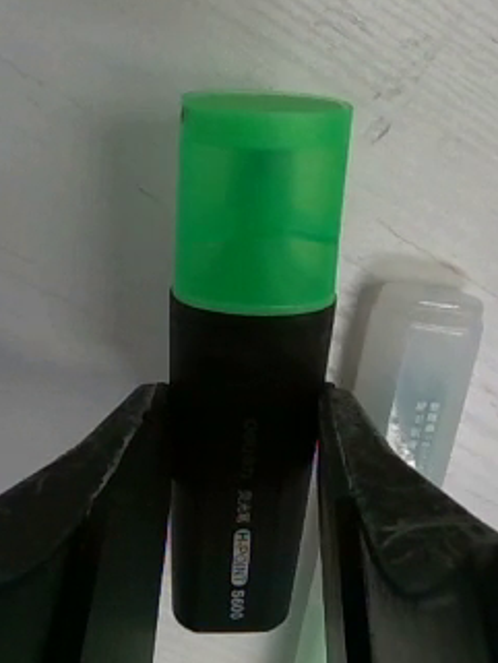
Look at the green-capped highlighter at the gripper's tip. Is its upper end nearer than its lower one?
Yes
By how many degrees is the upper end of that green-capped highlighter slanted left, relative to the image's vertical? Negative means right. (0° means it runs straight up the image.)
-4
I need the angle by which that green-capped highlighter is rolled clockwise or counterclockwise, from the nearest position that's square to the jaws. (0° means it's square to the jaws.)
5 degrees clockwise
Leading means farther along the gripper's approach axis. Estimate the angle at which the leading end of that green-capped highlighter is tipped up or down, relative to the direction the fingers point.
64 degrees up
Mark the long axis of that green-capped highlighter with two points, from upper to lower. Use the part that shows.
(x=269, y=93) and (x=228, y=633)
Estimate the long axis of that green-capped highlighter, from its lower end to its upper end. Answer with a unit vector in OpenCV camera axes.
(0.07, -0.90, -0.43)
